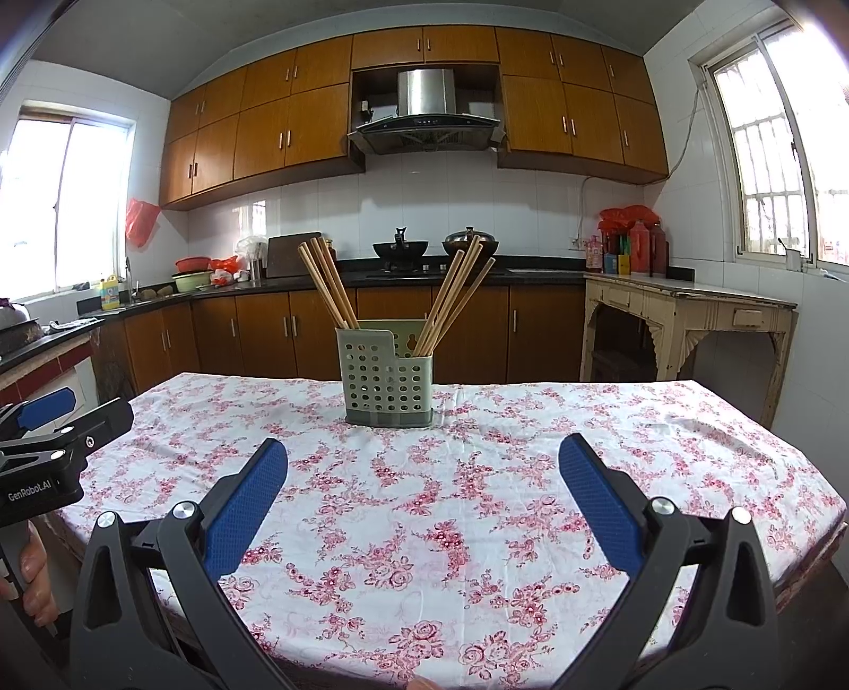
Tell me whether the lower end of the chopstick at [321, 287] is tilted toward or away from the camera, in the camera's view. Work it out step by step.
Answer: Ends: lower [344, 330]; upper [300, 244]
Axis, upper to lower (right, down, forward): (0.33, 0.79, 0.52)
Result: Away from the camera
